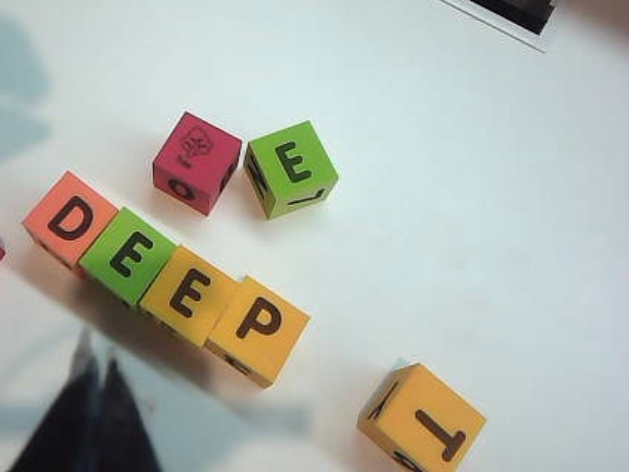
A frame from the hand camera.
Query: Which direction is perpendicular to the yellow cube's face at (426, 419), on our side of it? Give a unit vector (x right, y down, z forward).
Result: (0.19, -0.27, -0.94)
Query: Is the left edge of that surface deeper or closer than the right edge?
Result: closer
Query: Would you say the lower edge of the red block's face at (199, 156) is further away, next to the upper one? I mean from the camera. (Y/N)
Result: N
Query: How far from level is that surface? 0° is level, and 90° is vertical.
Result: 1 degree
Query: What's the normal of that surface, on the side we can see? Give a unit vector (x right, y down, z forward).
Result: (0.19, -0.26, -0.95)
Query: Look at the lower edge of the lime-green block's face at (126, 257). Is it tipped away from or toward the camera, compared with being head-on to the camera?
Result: toward
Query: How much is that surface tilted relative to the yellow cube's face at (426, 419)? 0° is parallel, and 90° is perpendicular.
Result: 1 degree
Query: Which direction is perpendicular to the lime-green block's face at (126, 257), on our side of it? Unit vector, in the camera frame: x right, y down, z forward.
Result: (0.20, -0.27, -0.94)
